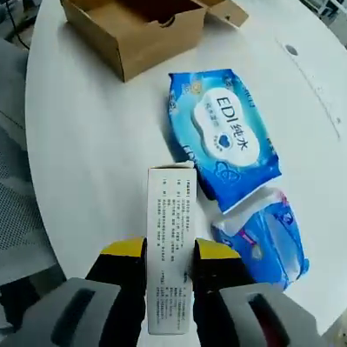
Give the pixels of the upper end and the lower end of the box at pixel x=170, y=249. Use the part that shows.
x=172, y=161 and x=167, y=334

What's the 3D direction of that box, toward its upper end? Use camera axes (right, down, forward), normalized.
x=0.02, y=-0.99, z=0.13

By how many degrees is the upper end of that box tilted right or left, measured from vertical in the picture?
right by 2 degrees

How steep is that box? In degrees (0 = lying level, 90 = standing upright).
3 degrees

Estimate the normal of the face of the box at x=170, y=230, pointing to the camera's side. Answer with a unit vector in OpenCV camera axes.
x=0.03, y=-0.13, z=-0.99

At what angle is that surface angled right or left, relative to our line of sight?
right by 1 degree

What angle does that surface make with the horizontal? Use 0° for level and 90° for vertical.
5 degrees

